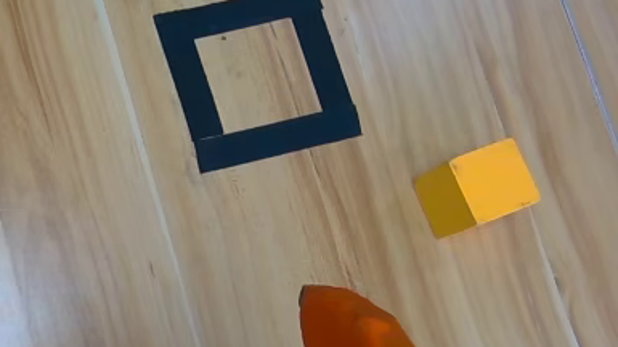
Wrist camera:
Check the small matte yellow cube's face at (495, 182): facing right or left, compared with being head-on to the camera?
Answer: right
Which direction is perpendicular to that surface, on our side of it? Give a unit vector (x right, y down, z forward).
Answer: x=0.31, y=-0.24, z=-0.92
